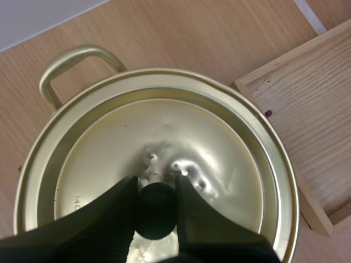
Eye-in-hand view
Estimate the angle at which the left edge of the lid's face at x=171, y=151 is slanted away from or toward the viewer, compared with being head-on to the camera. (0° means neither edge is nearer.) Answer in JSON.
{"direction": "away", "degrees": 2}

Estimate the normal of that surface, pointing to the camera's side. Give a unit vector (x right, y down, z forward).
[-0.01, -0.08, -1.00]

